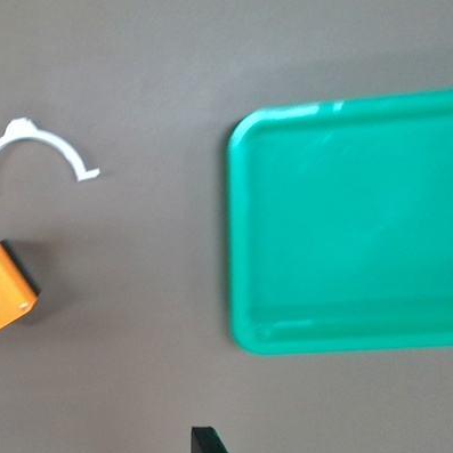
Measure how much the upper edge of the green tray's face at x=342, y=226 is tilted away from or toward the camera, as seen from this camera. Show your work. Normal (right, down, forward): [0.20, 0.15, -0.97]
Result: toward by 10°
